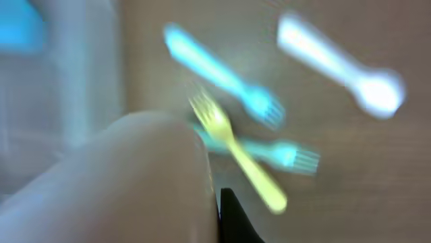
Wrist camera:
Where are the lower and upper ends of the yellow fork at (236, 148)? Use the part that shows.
(284, 210) and (193, 93)
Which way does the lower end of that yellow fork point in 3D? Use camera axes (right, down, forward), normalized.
x=0.61, y=0.79, z=0.04
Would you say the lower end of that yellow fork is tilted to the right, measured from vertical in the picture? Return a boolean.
true
